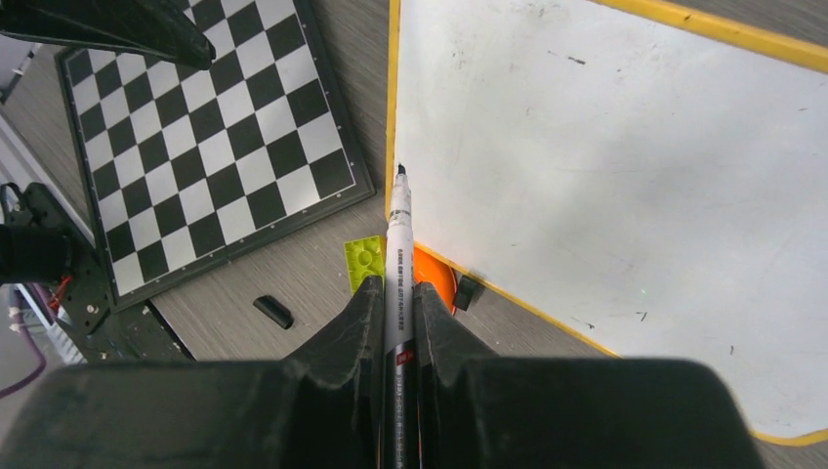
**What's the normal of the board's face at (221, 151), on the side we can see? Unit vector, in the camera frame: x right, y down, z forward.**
x=-0.29, y=-0.07, z=-0.95

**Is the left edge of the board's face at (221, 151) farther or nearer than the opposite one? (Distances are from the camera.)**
Farther.

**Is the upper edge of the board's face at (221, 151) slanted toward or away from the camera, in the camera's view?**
Away.

